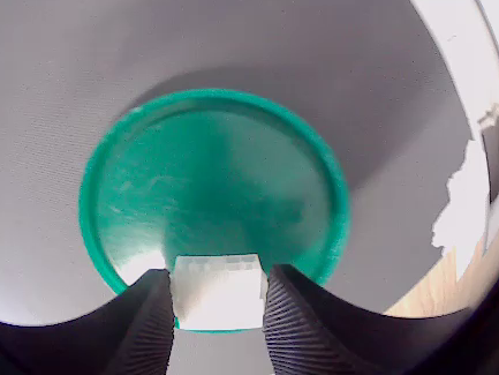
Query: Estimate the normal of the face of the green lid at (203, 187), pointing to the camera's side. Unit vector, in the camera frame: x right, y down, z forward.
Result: x=0.09, y=0.21, z=-0.97
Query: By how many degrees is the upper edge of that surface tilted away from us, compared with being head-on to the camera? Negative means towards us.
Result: -12
